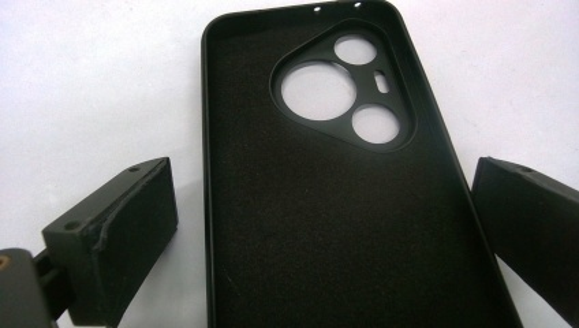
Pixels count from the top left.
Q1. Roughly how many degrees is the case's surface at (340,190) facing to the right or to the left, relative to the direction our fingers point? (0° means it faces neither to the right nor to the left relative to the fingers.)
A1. Left by 1 degree.

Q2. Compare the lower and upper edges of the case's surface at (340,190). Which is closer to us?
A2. Lower.

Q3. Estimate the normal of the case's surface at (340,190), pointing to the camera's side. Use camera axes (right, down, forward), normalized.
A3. (-0.02, -0.41, -0.91)

